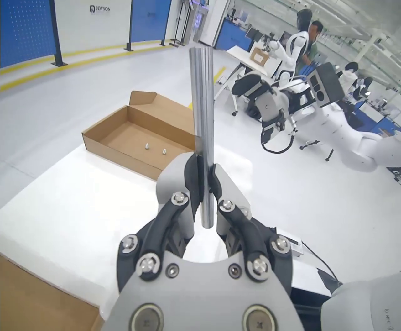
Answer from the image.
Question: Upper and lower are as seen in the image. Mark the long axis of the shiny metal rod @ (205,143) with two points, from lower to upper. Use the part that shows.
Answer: (208,228) and (200,46)

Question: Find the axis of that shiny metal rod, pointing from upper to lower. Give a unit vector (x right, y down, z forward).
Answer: [0.05, 0.92, 0.40]

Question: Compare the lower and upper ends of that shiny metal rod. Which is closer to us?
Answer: the upper end

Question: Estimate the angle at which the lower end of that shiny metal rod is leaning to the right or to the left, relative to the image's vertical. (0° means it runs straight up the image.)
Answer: to the right by 2 degrees

